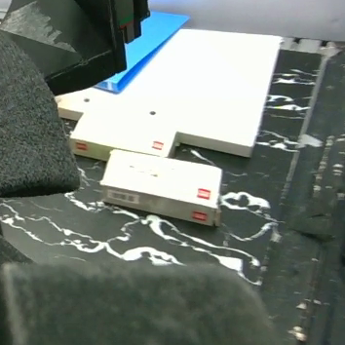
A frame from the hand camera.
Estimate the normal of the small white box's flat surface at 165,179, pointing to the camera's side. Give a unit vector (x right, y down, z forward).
x=0.09, y=-0.61, z=-0.79
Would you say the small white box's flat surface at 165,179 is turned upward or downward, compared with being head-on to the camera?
Up.
